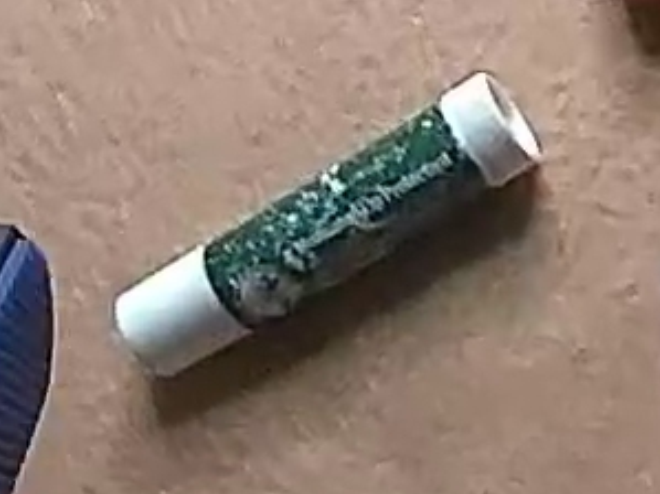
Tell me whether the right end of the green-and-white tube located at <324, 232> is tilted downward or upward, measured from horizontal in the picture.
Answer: upward
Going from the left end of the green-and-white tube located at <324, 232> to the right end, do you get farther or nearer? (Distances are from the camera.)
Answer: nearer
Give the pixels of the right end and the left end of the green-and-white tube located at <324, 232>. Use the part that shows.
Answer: <519, 111> and <127, 348>
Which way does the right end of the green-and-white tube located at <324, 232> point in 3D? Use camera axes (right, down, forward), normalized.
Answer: [0.81, -0.49, -0.32]
